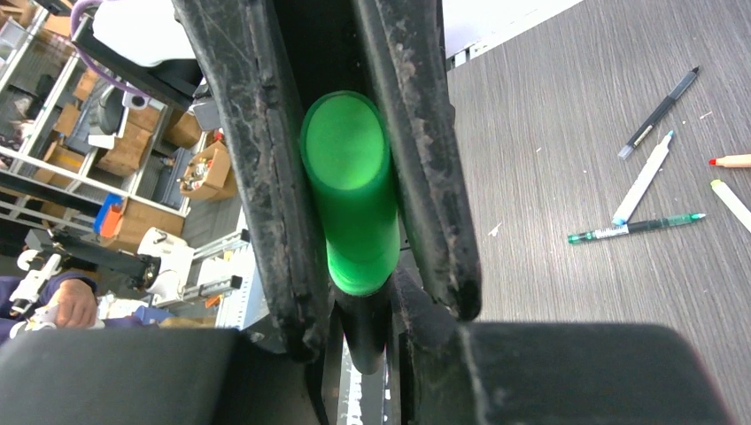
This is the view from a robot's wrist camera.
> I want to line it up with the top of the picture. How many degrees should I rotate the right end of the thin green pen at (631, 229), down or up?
turn it 10° down
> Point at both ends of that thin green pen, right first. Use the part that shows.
(705, 215) and (568, 240)
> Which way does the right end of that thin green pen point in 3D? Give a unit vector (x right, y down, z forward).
[0.77, -0.24, -0.59]
